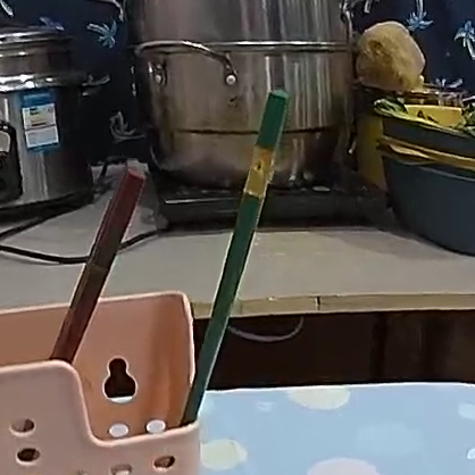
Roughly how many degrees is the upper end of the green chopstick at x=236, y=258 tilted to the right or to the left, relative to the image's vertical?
16 degrees to the right
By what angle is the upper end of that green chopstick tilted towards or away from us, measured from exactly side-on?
22 degrees towards us
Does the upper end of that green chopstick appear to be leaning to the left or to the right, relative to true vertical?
to the right
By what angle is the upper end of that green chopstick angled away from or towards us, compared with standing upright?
4 degrees towards us
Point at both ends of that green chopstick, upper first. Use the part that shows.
x=280, y=89 and x=185, y=427
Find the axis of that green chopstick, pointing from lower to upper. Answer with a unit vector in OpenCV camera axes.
x=0.26, y=-0.91, z=-0.33
